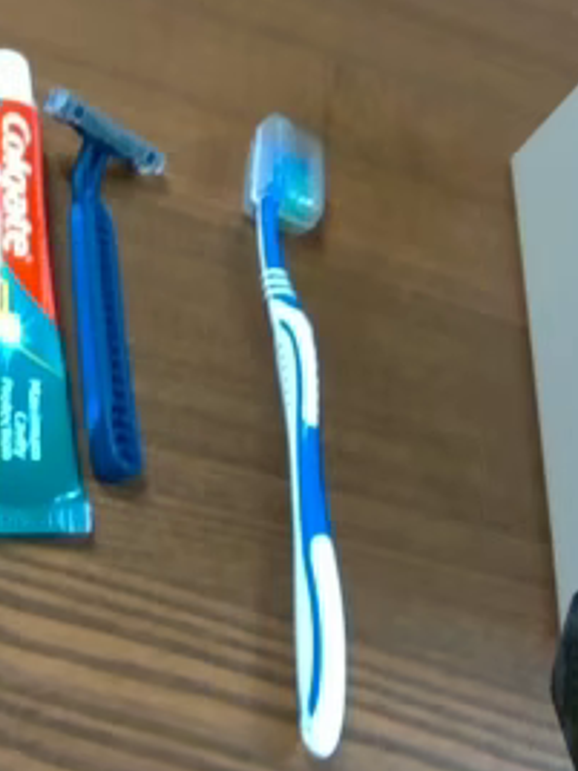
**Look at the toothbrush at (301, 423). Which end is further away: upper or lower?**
The upper end.

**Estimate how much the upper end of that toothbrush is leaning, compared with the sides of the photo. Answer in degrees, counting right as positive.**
-5

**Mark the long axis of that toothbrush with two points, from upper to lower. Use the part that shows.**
(271, 116) and (331, 758)

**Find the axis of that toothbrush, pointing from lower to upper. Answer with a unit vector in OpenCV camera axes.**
[-0.07, -0.86, 0.51]

